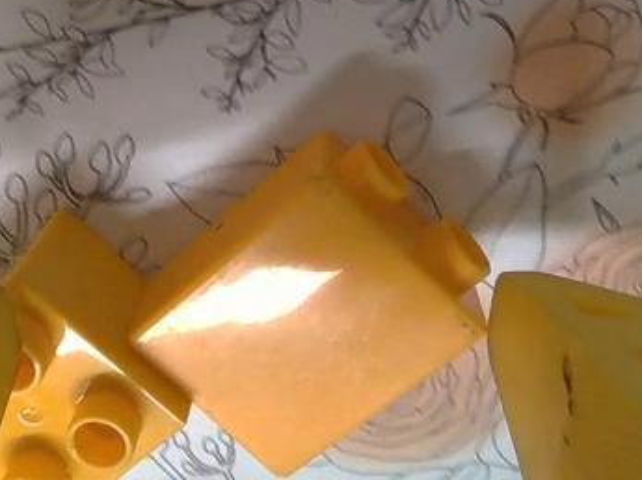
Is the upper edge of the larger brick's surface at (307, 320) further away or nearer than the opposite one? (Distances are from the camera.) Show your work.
Normal (right, down, forward): (-0.02, 0.54, -0.84)
Result: nearer
